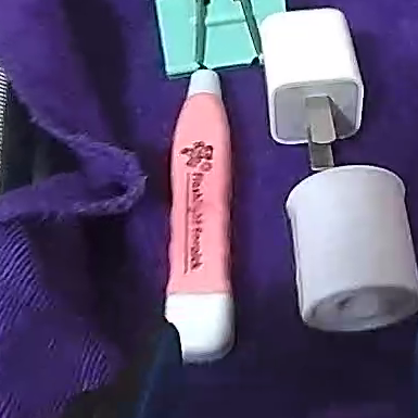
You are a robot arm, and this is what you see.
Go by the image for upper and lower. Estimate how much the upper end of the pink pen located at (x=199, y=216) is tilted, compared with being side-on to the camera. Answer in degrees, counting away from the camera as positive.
32

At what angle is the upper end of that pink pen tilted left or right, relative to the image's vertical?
1° right.

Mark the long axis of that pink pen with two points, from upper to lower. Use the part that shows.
(x=204, y=70) and (x=197, y=362)

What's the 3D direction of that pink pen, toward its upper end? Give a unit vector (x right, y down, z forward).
(0.02, -0.86, 0.51)

